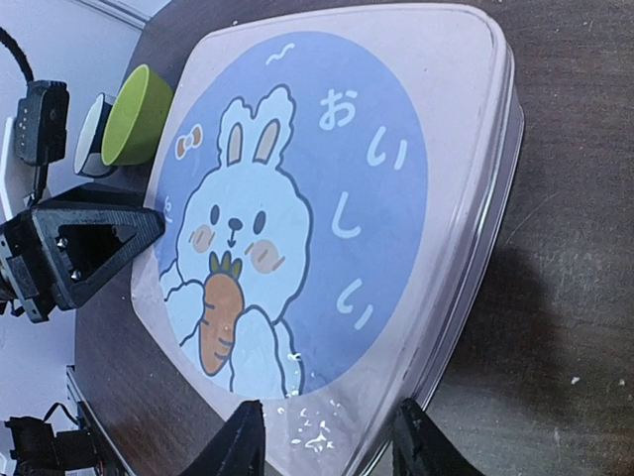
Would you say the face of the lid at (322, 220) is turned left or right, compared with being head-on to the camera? Left
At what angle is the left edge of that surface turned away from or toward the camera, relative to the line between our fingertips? Away by 36 deg
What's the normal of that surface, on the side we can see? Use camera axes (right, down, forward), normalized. x=-0.61, y=-0.10, z=-0.79
